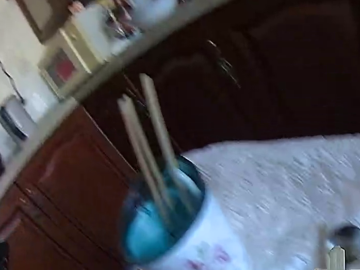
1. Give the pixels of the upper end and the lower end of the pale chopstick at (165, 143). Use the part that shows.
(144, 73) and (190, 212)
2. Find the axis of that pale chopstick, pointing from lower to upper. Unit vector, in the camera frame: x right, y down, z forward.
(-0.33, -0.94, -0.06)
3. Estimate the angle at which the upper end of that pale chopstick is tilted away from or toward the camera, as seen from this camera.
4° toward.
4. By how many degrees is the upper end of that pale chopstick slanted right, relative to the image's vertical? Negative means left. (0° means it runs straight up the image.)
-18
